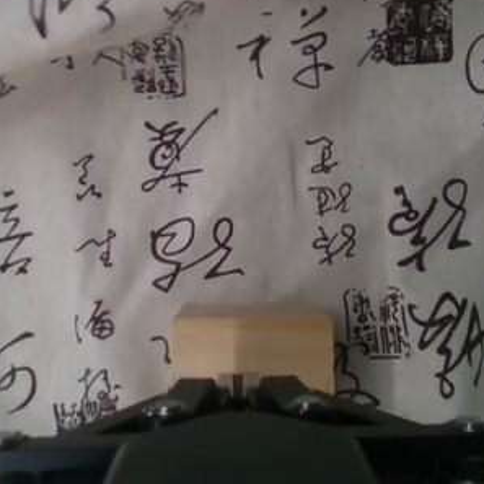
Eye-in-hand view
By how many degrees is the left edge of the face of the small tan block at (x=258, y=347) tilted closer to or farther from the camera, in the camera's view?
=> Farther by 2 degrees.
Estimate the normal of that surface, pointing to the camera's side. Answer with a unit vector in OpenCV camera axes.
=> (-0.06, -0.07, -1.00)
